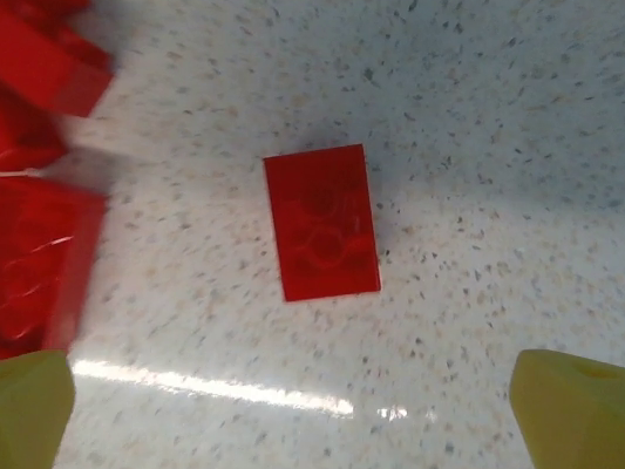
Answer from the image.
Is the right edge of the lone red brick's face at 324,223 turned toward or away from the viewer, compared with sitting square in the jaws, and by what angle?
3° toward

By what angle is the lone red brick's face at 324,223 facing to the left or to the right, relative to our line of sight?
1° right

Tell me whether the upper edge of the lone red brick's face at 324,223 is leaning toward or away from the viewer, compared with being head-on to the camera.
toward

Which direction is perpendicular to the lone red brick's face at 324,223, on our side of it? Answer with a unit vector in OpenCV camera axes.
x=-0.01, y=0.19, z=-0.98

